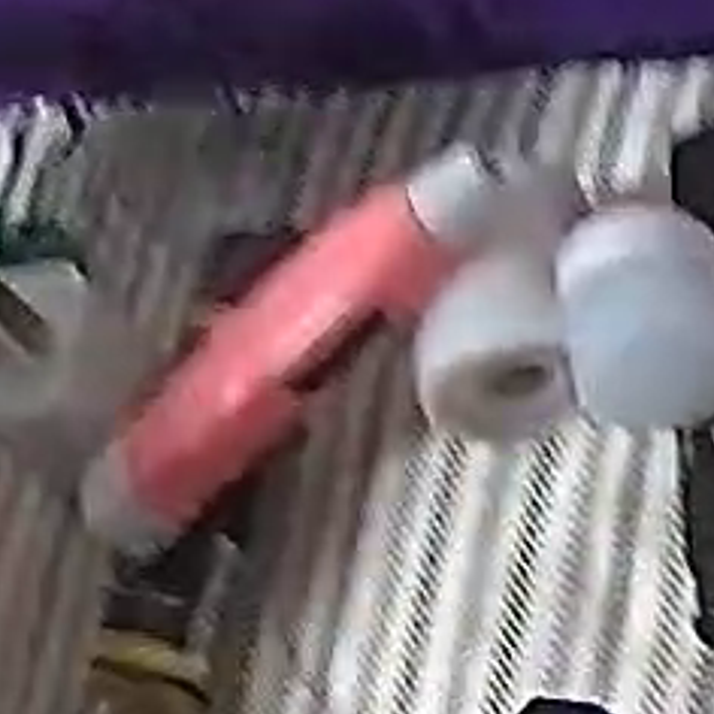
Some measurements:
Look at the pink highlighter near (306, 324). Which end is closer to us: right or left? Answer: Right.
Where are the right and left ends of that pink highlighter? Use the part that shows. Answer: (532, 126) and (91, 530)
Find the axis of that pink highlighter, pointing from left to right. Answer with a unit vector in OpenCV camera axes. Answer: [0.69, -0.58, -0.43]
